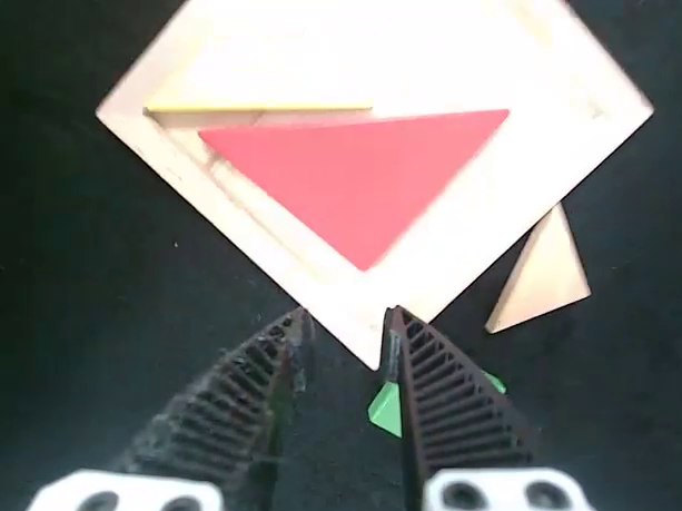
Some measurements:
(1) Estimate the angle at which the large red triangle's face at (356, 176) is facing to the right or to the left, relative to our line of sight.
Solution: 4° to the right
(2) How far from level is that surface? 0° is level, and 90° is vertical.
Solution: 1°
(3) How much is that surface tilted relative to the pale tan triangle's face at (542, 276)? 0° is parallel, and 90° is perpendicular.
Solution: 1°
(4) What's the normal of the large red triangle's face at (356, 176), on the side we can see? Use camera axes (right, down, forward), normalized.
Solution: x=0.03, y=0.25, z=-0.97
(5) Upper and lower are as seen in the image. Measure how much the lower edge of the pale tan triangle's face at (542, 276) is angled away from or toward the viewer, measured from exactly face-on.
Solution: 19° away from the viewer
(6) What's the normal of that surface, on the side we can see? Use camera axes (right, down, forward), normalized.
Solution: x=0.02, y=0.27, z=-0.96
